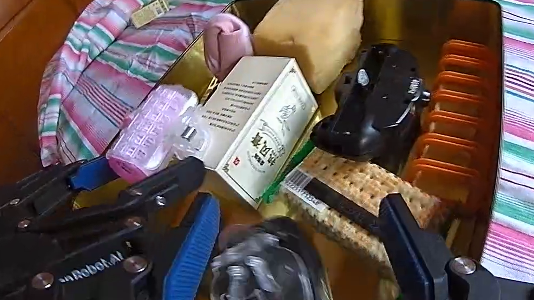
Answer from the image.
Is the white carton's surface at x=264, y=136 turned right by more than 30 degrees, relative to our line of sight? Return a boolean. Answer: True
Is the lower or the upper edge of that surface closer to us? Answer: The upper edge.
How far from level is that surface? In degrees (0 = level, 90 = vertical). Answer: 82 degrees.
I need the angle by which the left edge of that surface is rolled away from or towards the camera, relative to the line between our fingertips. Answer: 49 degrees towards the camera.
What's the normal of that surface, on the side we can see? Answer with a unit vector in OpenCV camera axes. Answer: x=0.69, y=0.19, z=-0.70
